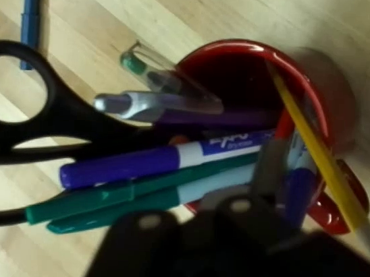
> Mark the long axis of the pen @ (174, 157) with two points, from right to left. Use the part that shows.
(274, 137) and (60, 180)
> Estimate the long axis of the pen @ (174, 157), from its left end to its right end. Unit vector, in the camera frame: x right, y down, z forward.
[0.94, -0.17, 0.31]
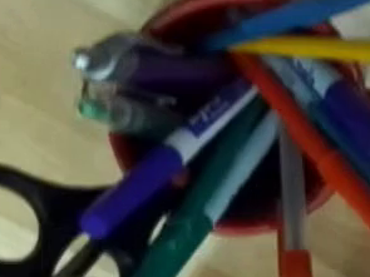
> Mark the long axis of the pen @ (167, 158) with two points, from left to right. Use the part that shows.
(86, 234) and (249, 82)
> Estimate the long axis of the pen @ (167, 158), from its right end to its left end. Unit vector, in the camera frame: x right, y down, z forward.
[-0.58, 0.54, -0.62]
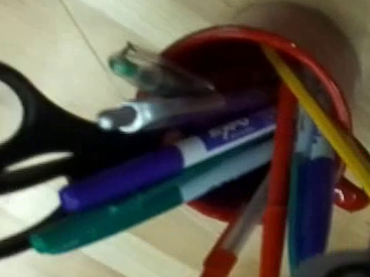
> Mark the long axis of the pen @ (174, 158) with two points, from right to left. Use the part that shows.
(276, 116) and (61, 204)
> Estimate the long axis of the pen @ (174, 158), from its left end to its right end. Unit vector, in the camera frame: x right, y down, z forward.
[0.81, -0.35, 0.46]
